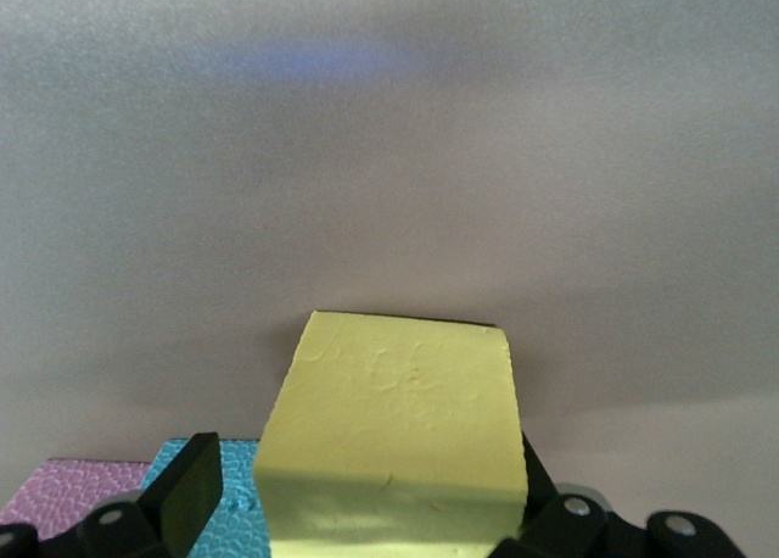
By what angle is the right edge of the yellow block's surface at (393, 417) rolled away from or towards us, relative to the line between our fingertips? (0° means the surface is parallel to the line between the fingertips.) 3 deg away.
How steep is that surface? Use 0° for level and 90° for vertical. 85 deg.
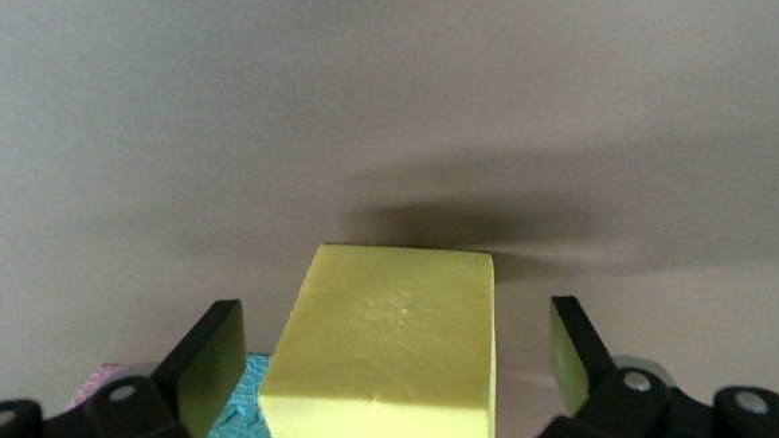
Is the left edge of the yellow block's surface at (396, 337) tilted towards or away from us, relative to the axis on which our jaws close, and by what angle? 1 deg away.
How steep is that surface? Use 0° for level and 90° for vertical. 89 deg.
